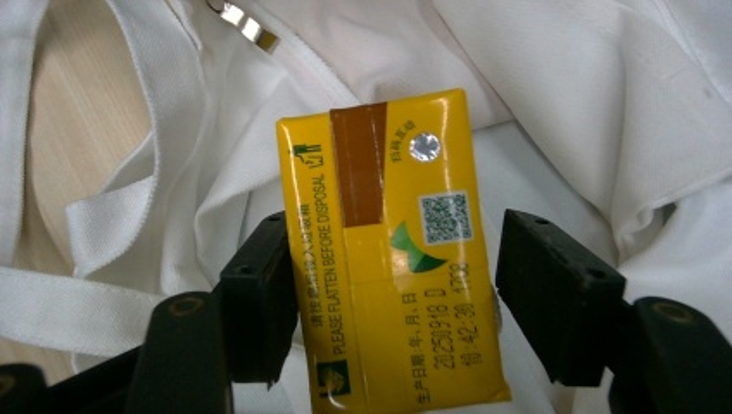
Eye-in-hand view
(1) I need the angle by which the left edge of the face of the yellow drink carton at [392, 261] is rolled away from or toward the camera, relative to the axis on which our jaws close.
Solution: away from the camera by 4°
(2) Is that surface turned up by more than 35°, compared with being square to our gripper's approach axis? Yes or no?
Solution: no
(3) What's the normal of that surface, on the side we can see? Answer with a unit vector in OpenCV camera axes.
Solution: x=-0.06, y=-0.04, z=-1.00
